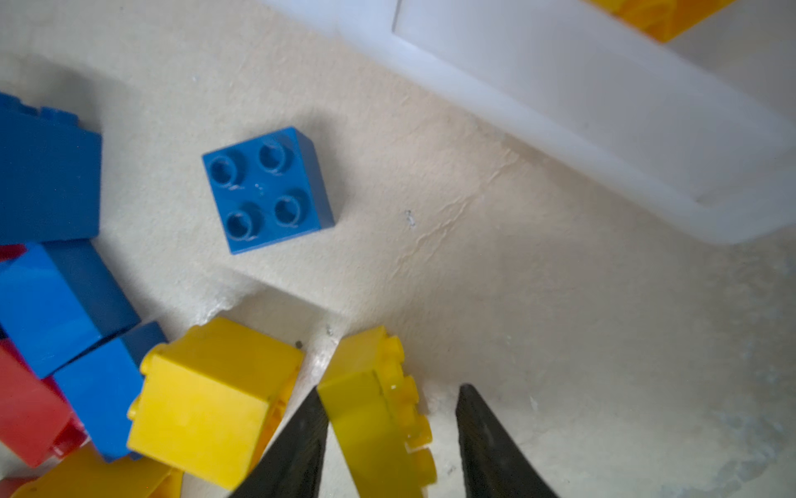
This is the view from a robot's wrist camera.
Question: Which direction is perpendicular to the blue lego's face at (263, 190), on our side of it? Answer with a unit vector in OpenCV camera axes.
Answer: x=-0.04, y=0.13, z=-0.99

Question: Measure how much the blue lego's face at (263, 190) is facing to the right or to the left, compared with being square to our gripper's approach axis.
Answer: 4° to the left

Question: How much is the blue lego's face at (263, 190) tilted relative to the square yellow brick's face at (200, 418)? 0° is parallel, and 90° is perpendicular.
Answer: 1°

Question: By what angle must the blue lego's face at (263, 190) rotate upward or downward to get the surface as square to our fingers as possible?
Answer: turn it 20° downward

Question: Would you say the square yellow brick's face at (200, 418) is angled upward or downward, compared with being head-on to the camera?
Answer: downward

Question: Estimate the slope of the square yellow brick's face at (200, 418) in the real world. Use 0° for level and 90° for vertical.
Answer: 0°

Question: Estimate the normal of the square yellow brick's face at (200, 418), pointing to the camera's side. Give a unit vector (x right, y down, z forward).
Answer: x=-0.02, y=0.12, z=-0.99

